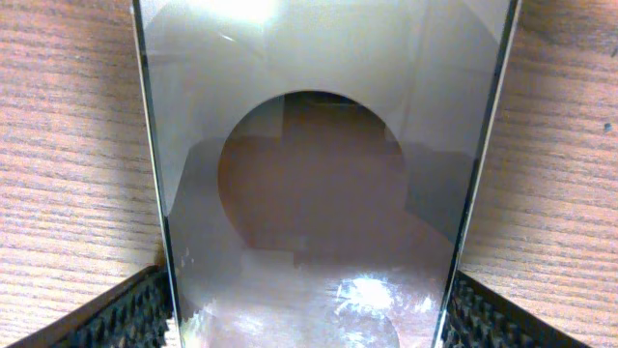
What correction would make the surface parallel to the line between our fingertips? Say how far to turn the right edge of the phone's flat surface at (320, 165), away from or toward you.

Turn it 1° away from me.

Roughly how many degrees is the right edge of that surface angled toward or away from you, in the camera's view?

0°.

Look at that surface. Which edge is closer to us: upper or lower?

The upper edge.

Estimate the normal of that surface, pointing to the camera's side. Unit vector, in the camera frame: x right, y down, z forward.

[-0.03, 0.36, -0.93]

